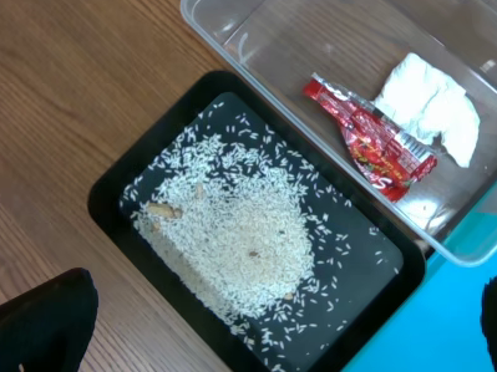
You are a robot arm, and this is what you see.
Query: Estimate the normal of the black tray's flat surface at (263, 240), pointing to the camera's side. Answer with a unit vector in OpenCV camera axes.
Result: x=-0.16, y=-0.06, z=-0.98
